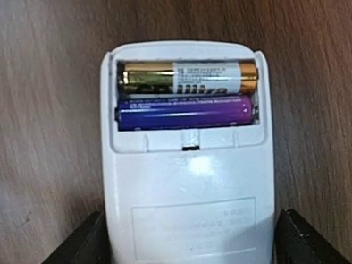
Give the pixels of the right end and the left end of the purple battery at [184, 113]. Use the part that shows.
[253, 109] and [116, 116]

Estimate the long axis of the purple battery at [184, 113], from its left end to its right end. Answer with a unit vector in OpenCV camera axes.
(1.00, -0.05, 0.08)

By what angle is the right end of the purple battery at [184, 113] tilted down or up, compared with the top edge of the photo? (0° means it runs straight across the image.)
3 degrees up.

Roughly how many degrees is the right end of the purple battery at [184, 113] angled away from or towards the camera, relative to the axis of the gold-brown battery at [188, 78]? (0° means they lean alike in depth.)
1 degree away.

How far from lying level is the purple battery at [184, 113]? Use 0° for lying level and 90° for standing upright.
2 degrees.

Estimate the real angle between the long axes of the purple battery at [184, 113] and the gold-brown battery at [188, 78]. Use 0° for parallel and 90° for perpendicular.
2 degrees.

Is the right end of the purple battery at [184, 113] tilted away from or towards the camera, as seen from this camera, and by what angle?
7 degrees away.

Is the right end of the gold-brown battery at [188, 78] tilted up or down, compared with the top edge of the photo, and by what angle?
1 degree up.

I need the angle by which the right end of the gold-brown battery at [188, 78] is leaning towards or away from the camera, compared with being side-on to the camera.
7 degrees away.

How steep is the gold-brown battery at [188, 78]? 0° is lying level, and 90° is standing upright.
2 degrees.

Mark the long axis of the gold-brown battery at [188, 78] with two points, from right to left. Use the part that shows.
[257, 77] and [118, 78]

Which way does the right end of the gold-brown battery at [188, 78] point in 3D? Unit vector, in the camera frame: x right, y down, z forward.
(1.00, -0.03, 0.07)

